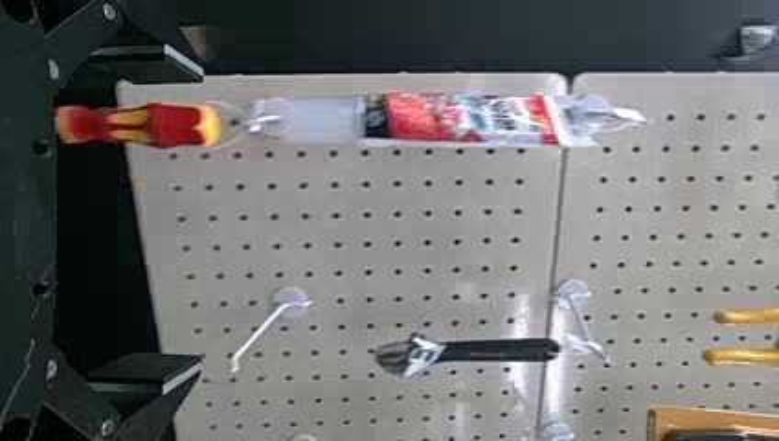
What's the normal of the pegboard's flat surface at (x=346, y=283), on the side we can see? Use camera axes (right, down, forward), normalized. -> (0.04, 0.24, -0.97)
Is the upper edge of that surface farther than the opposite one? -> Nope.
